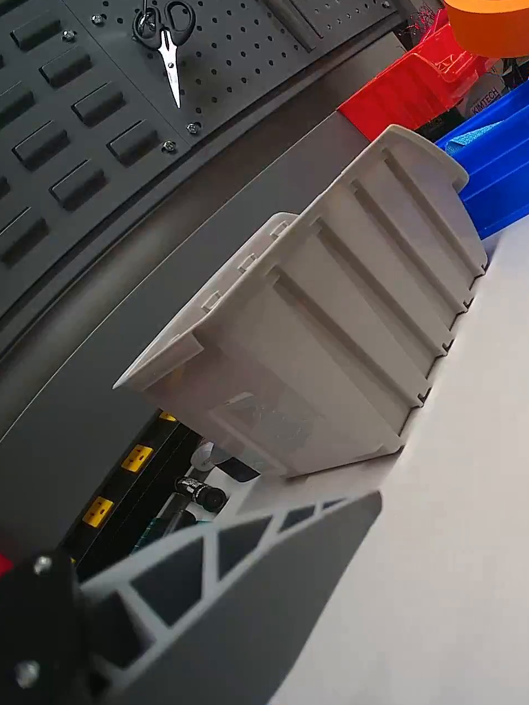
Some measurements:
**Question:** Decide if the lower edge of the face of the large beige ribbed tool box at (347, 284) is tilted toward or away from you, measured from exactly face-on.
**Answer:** toward me

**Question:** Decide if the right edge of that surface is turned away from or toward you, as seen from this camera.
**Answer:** away from me

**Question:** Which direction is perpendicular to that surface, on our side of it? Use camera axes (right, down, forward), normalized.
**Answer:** [0.52, -0.18, -0.83]

